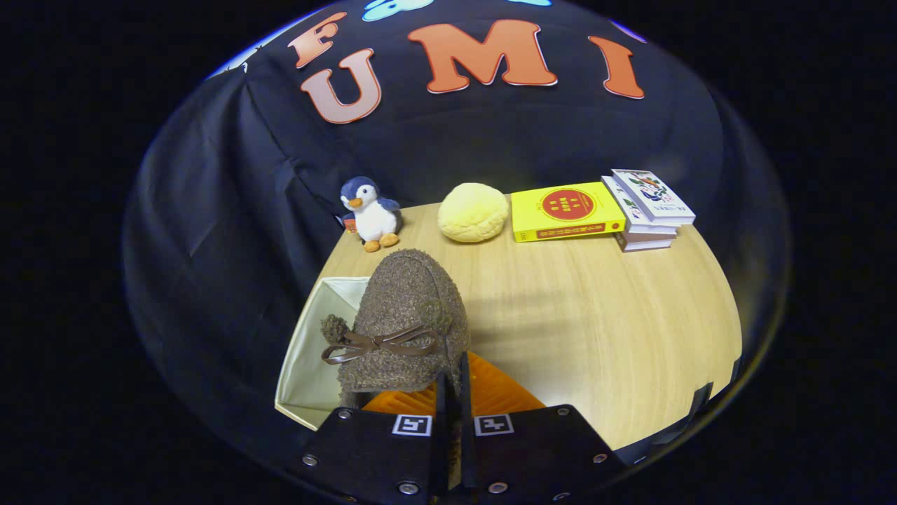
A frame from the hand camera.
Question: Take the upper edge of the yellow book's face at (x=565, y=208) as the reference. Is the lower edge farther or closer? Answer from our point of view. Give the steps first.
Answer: Normal (right, down, forward): (-0.37, -0.63, -0.68)
Result: closer

